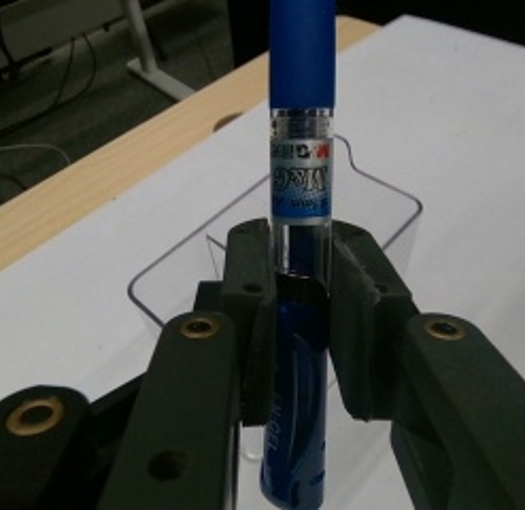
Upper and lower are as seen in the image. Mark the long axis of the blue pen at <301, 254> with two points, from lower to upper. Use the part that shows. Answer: <298, 507> and <304, 0>
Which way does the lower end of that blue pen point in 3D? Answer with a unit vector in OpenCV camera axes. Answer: x=0.00, y=0.99, z=0.12
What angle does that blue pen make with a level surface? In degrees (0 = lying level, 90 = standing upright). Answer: 46°
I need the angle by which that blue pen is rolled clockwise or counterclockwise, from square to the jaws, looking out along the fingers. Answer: 0°
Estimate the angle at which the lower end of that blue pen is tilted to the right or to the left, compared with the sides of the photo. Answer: 1° left
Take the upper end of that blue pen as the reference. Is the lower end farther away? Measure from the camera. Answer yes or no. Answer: yes
